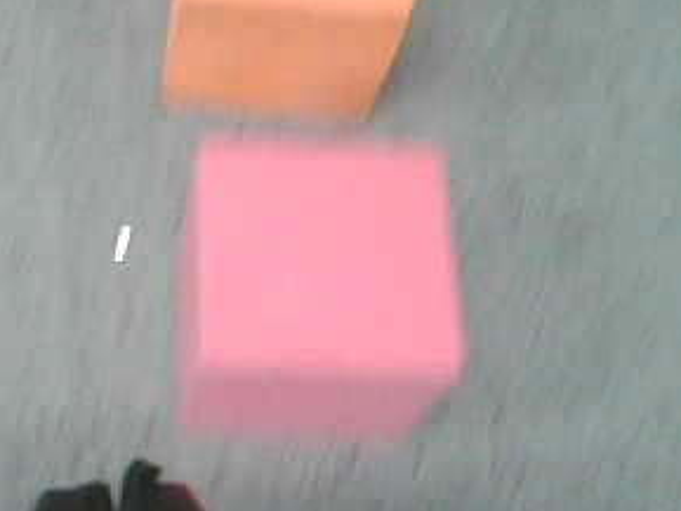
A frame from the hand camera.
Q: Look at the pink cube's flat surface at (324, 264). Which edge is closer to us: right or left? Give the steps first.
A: Normal (right, down, forward): (0.14, -0.43, -0.89)
Result: Left
